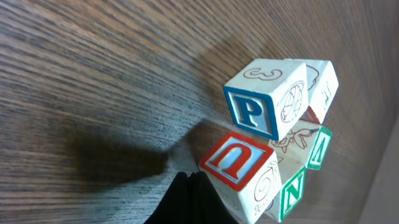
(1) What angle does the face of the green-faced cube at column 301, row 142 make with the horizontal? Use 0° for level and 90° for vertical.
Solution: 90°.
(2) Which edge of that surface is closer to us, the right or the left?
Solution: The right edge.
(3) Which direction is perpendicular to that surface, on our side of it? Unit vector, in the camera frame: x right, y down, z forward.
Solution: x=-0.69, y=-0.24, z=-0.68
